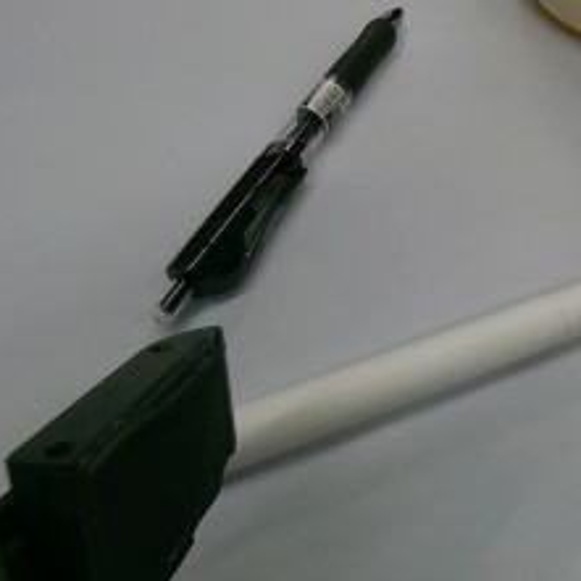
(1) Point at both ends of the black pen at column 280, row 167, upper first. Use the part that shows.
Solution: column 397, row 5 and column 167, row 324
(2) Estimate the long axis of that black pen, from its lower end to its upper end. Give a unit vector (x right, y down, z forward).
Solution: x=0.45, y=-0.76, z=0.47
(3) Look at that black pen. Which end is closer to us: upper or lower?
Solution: Lower
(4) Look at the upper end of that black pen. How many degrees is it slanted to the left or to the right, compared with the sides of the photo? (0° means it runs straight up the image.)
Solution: 36 degrees right
